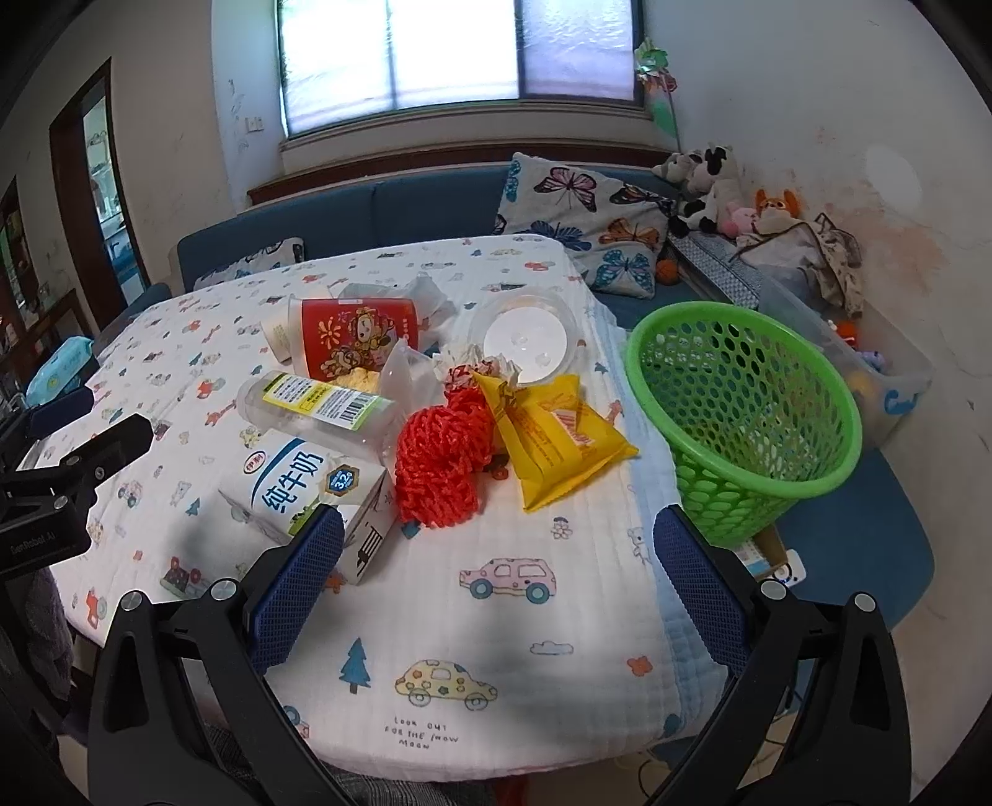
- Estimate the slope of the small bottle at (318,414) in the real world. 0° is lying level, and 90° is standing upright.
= 1°.
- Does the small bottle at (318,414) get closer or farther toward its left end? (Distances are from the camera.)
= Farther.
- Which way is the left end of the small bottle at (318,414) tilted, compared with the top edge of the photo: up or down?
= Up.
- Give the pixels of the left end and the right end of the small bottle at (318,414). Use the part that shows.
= (239,390) and (399,436)
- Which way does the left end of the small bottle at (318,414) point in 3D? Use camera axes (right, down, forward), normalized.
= [-0.95, -0.18, 0.27]
